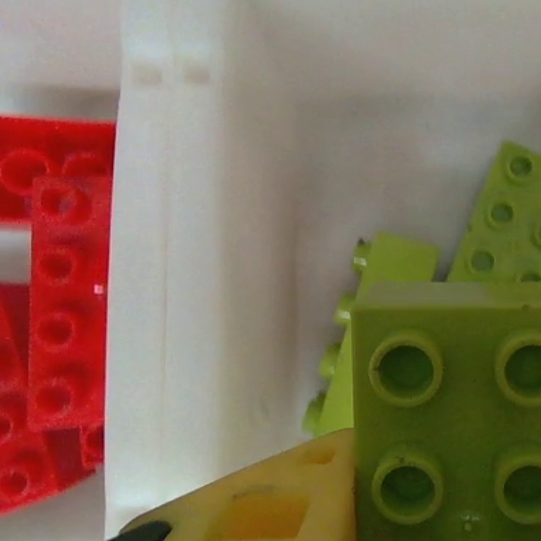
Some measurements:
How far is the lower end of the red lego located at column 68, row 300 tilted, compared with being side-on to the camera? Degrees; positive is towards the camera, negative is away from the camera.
0
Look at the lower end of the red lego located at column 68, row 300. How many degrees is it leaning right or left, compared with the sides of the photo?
1 deg left
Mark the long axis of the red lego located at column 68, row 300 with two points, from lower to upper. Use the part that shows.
column 66, row 430 and column 70, row 175
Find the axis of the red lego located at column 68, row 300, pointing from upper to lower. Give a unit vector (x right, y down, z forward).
x=0.02, y=1.00, z=-0.05
